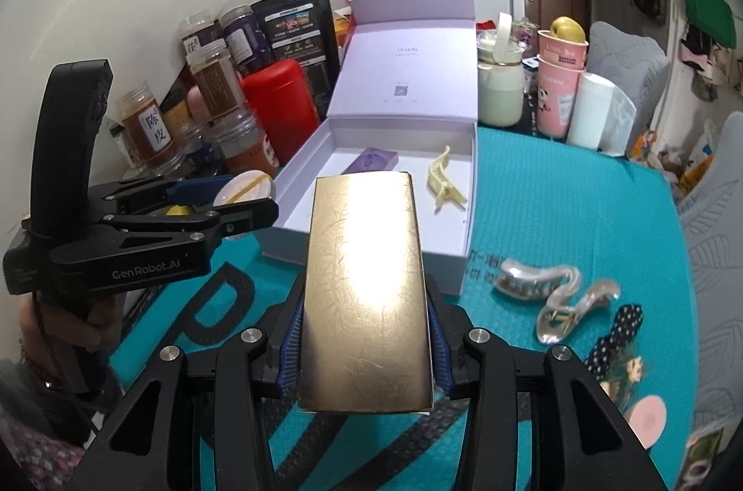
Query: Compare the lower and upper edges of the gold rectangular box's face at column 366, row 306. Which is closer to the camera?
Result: lower
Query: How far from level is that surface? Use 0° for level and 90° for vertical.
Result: 10 degrees
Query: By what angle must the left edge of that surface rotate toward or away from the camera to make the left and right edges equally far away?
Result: turn it 7 degrees toward the camera
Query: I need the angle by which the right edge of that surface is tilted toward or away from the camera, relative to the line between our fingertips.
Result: 7 degrees toward
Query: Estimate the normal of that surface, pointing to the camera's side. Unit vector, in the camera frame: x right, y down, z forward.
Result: [-0.10, -0.46, -0.88]
